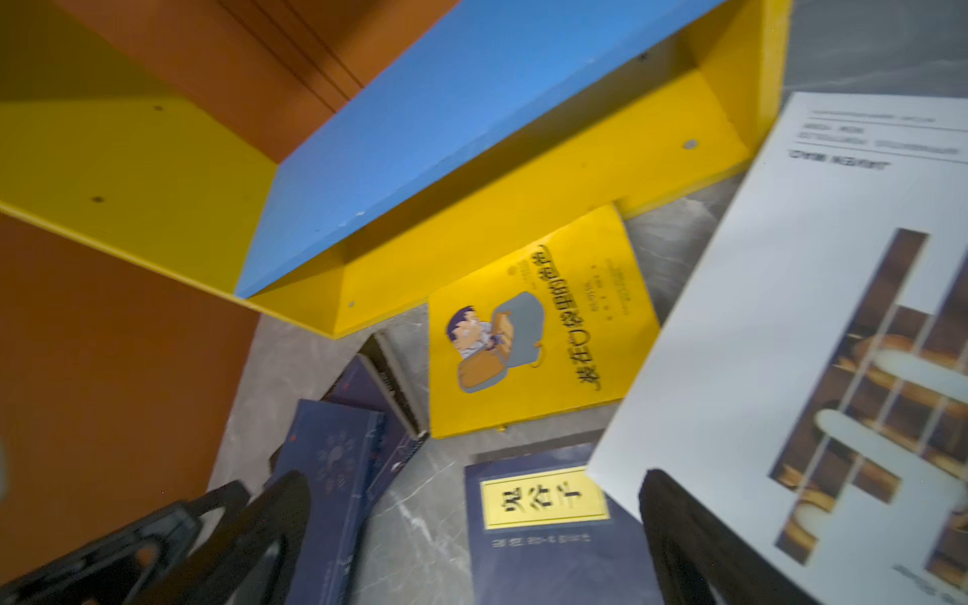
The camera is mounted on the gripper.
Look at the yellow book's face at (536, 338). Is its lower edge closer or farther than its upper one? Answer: closer
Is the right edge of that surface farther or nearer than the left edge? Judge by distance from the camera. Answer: nearer
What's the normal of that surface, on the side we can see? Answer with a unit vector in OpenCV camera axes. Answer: (-0.53, -0.33, -0.78)
